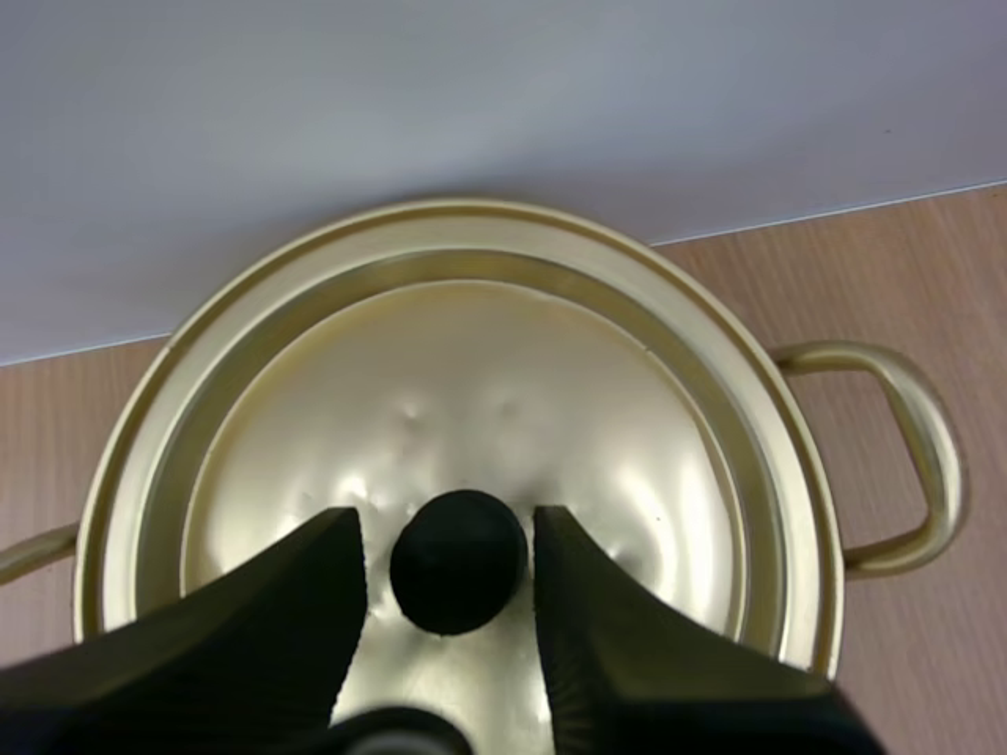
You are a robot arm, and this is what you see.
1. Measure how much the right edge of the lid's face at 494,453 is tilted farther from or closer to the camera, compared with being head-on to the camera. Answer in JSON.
{"direction": "closer", "degrees": 4}
